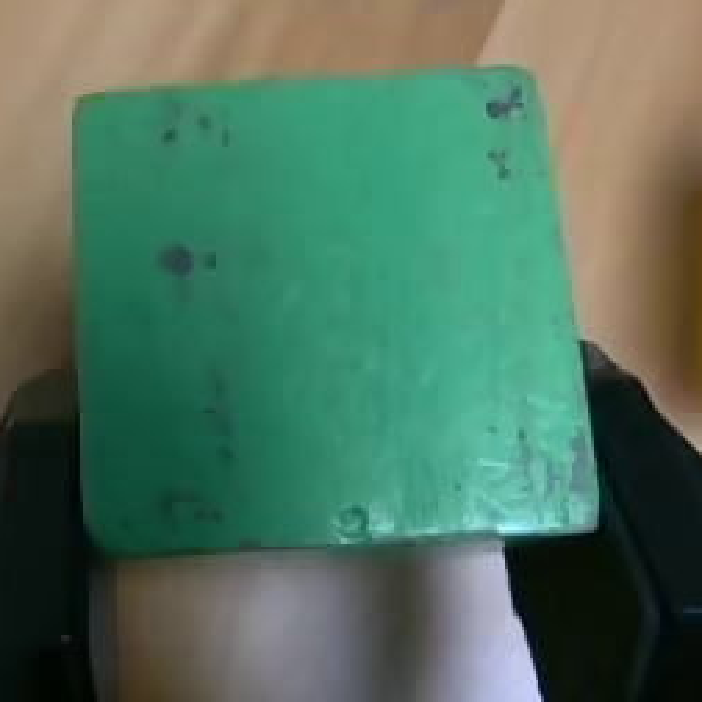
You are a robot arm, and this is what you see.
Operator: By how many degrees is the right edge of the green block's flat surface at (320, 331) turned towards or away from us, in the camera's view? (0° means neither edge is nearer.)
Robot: away by 6°
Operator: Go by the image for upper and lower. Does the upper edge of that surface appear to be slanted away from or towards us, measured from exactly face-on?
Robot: away
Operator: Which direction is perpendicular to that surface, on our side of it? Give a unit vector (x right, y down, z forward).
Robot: [0.12, -0.21, -0.97]
